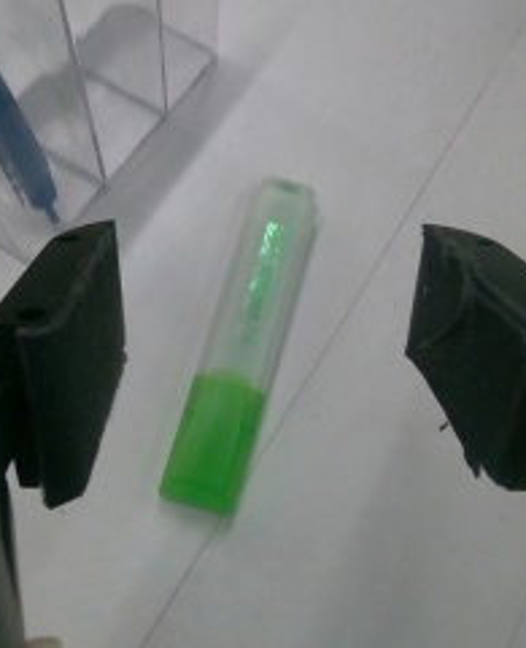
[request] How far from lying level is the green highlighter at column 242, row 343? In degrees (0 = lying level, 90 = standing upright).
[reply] 1 deg.
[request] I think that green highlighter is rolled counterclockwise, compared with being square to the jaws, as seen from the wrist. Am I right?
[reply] No.
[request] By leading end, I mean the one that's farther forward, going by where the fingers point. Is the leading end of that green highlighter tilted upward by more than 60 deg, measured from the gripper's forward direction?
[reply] No.
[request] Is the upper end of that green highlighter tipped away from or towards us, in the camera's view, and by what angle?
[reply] 23 deg away.
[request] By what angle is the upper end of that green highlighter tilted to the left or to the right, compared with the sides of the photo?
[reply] 16 deg right.
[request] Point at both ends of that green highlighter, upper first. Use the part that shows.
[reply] column 289, row 182 and column 195, row 507
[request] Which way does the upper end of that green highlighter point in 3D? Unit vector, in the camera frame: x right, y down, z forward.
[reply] [0.25, -0.88, 0.39]
